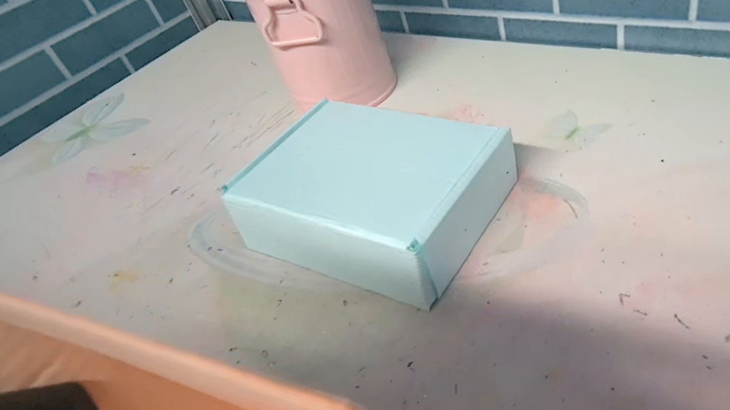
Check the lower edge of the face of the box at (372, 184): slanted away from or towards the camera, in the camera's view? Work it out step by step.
Normal (right, down, forward): (-0.32, -0.74, -0.59)
Result: towards the camera

